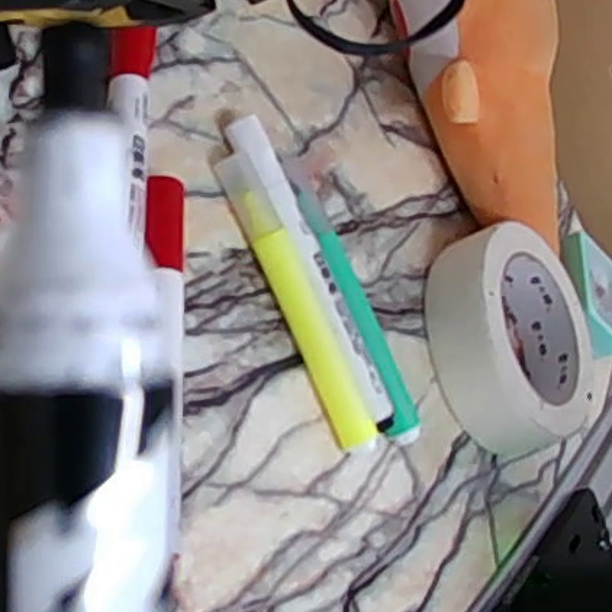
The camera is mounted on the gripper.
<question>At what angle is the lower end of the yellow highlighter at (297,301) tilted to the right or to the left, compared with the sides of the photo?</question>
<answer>25 degrees right</answer>
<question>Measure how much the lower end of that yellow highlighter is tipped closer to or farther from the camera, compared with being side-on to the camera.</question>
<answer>2 degrees farther</answer>
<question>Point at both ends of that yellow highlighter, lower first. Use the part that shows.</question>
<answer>(362,446) and (228,157)</answer>
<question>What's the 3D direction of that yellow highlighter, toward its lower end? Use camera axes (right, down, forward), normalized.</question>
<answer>(0.43, 0.90, 0.04)</answer>
